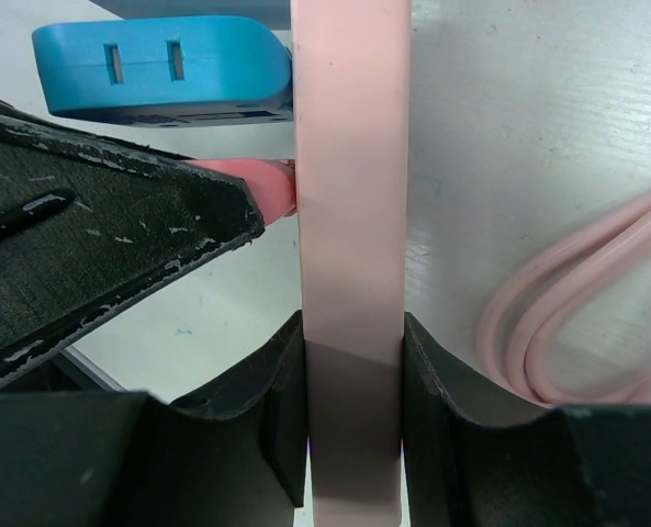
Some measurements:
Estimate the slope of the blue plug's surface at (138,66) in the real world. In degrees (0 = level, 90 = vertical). 30°.
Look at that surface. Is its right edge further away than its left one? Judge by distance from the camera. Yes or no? No.
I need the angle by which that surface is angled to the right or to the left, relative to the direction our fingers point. 0°.
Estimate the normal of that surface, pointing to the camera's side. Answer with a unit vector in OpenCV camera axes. x=-0.08, y=0.27, z=-0.96
